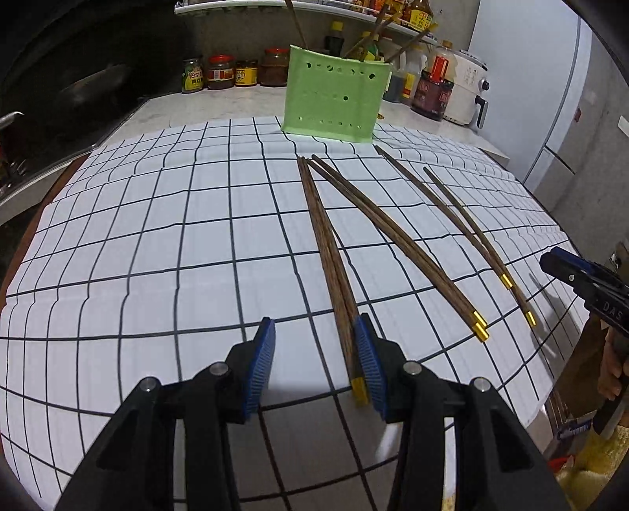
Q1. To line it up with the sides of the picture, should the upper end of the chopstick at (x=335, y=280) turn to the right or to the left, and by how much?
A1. turn it right by 14 deg

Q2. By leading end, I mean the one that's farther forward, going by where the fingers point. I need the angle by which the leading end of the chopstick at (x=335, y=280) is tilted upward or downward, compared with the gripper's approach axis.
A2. up by 36 deg

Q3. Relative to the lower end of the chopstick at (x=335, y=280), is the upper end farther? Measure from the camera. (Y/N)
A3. Y

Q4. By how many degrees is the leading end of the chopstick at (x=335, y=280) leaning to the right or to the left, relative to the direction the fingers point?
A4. left by 10 deg

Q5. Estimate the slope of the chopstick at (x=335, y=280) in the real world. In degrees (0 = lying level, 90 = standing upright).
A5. 1 deg

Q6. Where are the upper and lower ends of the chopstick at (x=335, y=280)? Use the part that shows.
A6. (x=303, y=155) and (x=363, y=404)

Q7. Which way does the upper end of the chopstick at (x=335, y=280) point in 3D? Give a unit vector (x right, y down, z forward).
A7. (-0.15, -0.75, 0.65)

